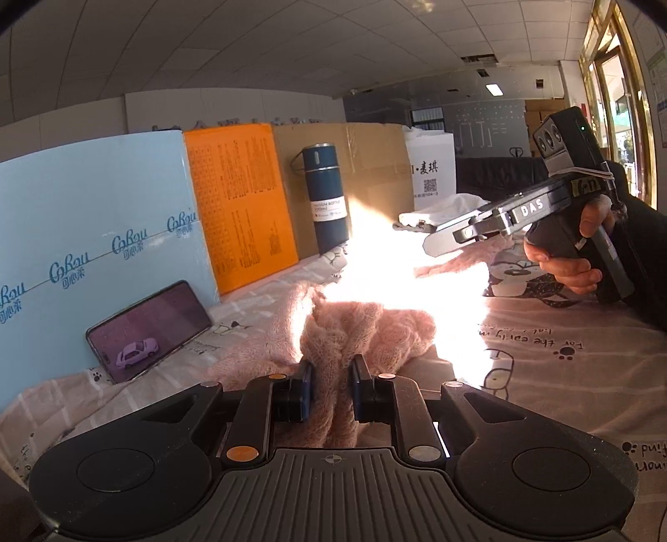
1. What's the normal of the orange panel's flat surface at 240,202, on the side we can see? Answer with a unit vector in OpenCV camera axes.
(0.67, 0.09, -0.73)
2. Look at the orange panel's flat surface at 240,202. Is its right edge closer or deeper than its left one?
deeper
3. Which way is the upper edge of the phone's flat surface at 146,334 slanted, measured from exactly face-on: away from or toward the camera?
away from the camera
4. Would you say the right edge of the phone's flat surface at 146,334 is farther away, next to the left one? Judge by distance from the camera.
yes
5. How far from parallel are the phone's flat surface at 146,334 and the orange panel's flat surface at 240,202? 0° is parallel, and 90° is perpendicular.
33 degrees
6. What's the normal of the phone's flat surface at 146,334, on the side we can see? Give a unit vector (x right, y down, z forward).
(0.71, -0.45, -0.55)
